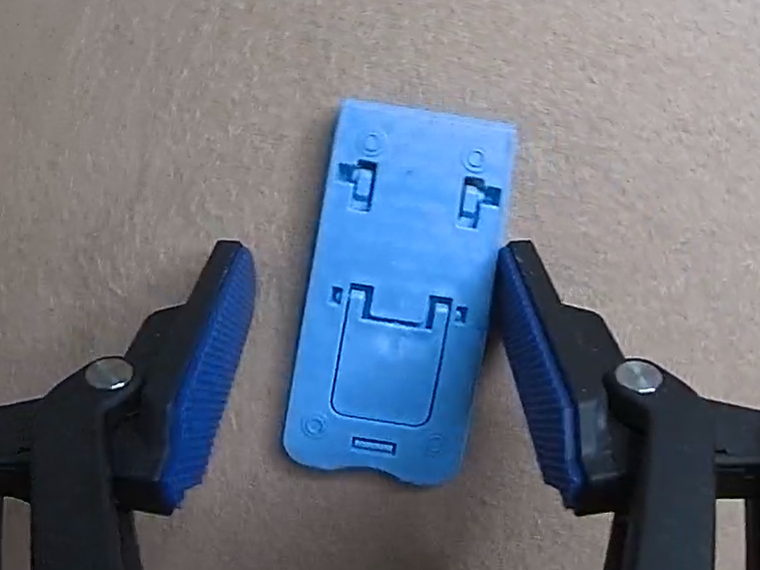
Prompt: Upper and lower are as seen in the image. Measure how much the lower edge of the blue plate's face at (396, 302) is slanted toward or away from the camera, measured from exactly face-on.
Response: 4° away from the camera

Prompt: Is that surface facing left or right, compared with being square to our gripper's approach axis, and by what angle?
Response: 2° left

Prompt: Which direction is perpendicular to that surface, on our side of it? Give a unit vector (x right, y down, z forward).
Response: (-0.01, 0.04, -1.00)

